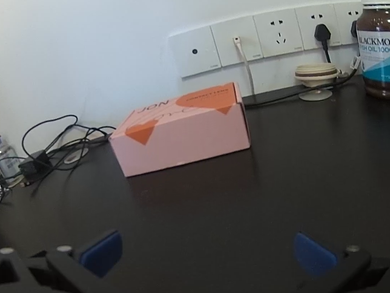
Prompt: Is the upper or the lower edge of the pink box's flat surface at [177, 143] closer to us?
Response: the upper edge

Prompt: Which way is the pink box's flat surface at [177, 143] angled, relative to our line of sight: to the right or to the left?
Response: to the left

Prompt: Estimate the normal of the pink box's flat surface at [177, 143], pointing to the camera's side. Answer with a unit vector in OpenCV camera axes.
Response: x=-0.10, y=0.39, z=-0.92

